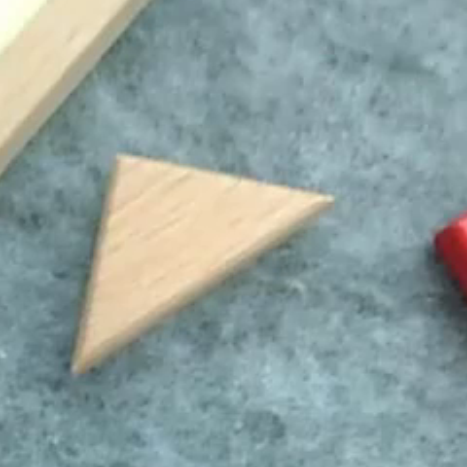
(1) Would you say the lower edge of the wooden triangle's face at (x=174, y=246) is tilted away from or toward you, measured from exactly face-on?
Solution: Toward me
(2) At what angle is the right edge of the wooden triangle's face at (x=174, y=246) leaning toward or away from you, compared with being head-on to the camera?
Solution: 6° away from me
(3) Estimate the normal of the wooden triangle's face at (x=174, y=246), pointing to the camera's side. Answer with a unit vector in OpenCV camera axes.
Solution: [0.17, -0.28, -0.94]
